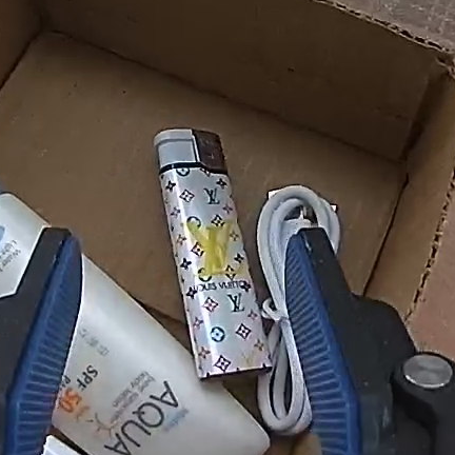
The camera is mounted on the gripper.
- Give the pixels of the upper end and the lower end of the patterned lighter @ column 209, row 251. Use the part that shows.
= column 182, row 126 and column 236, row 375
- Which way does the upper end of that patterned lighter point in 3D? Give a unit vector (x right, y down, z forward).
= [-0.21, -0.91, 0.35]
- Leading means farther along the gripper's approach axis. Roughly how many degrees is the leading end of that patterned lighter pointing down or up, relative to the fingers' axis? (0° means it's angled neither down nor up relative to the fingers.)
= 40 deg up
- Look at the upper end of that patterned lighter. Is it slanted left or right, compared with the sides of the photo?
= Left
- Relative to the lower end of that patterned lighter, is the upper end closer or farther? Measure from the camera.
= Farther
